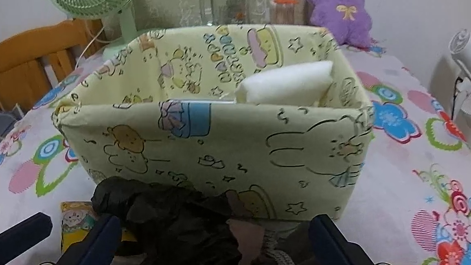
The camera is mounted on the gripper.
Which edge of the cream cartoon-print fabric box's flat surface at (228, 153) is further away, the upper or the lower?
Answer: lower
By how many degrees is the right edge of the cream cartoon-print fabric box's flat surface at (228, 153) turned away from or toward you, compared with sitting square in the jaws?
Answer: toward by 11°
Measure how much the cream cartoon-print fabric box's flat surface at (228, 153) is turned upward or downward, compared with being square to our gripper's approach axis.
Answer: down by 29°
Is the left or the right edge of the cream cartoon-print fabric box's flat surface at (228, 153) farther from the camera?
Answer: left
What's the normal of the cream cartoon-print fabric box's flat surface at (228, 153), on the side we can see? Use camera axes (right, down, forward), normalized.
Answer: [-0.13, 0.64, -0.76]
